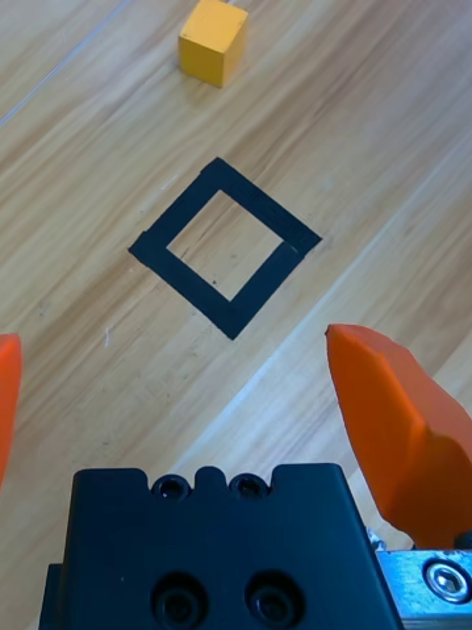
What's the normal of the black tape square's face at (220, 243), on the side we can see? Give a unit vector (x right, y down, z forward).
x=0.10, y=-0.22, z=-0.97
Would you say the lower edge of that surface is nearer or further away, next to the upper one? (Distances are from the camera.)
Nearer
